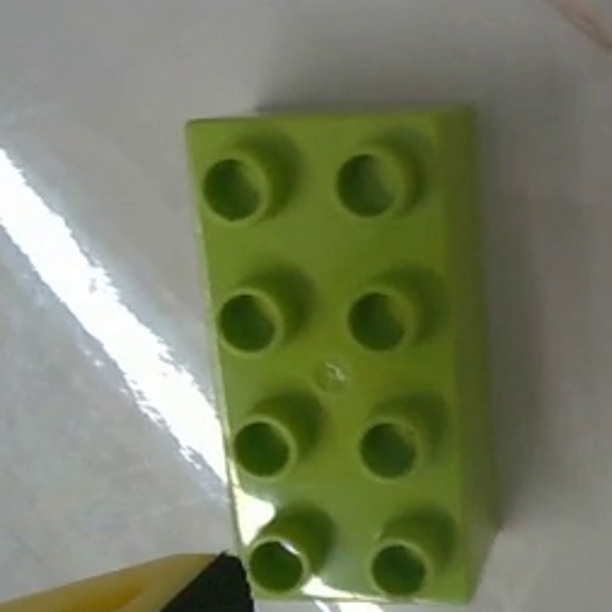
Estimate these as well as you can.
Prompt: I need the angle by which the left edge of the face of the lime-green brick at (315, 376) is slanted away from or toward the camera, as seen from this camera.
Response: Away by 19°

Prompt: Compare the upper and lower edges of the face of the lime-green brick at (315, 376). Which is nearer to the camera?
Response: Upper

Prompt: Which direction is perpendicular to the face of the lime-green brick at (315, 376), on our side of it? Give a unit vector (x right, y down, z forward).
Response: (-0.32, 0.25, -0.91)

